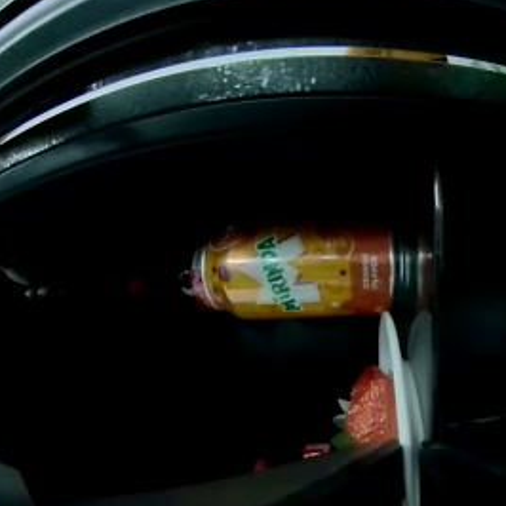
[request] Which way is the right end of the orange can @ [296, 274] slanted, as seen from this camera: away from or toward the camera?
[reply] Toward
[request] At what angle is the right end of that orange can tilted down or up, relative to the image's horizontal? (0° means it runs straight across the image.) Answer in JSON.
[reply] {"direction": "up", "degrees": 2}
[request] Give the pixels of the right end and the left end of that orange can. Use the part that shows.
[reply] [396, 272] and [188, 279]
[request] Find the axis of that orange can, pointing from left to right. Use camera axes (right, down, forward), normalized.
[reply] [0.93, -0.05, -0.37]
